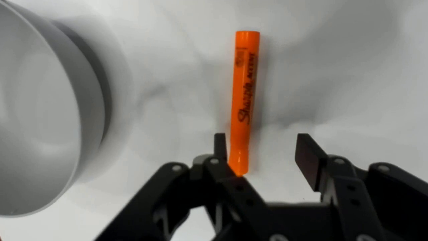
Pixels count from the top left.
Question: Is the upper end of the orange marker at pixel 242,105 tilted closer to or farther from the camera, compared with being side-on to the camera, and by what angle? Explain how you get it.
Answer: Ends: upper 247,31; lower 237,176
Axis, lower to upper (right, down, forward): [0.04, -0.97, -0.25]
Result: 12° closer

